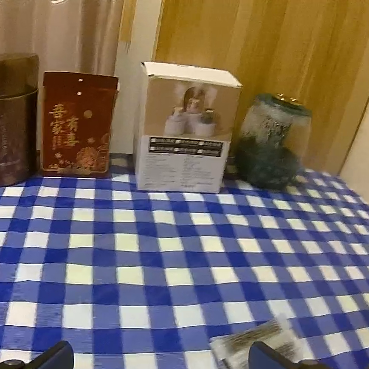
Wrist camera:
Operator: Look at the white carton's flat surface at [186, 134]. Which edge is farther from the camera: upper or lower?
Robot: Lower.
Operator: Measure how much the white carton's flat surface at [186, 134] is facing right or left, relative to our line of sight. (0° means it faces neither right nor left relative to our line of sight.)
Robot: Right by 12 degrees.
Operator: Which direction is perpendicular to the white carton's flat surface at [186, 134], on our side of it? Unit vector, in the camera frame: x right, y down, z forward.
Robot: x=0.19, y=0.49, z=-0.85
